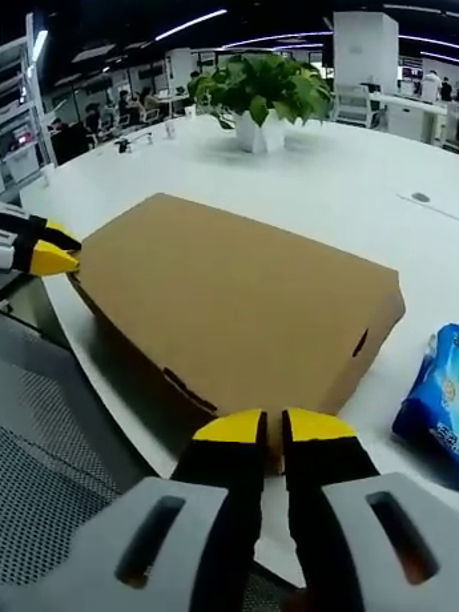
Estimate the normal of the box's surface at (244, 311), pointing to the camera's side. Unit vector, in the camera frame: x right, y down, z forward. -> x=-0.19, y=-0.64, z=-0.74
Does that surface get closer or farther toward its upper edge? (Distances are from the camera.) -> farther
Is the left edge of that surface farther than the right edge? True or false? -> true
